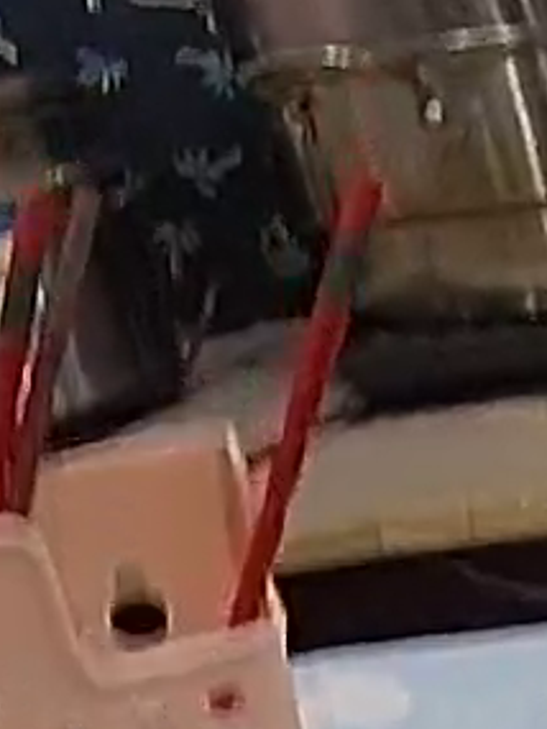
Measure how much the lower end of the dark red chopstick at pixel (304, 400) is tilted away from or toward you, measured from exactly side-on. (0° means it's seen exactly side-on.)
toward by 8 degrees

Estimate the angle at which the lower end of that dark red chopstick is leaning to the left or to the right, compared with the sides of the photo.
left by 16 degrees

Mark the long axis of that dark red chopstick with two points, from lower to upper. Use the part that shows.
(239, 630) and (367, 173)

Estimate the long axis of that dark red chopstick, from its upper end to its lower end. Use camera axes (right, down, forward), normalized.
[-0.27, 0.95, -0.15]

